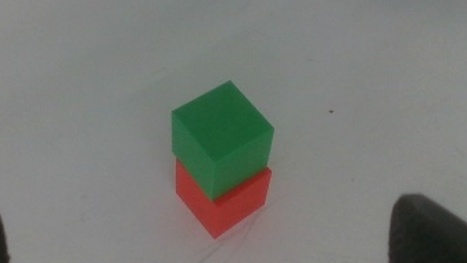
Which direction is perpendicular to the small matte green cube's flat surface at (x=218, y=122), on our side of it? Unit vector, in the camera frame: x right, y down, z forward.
[0.05, -0.54, -0.84]

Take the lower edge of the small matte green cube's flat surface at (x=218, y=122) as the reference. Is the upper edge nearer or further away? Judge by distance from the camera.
Further away.

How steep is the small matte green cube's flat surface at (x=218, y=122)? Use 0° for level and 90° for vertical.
2°.

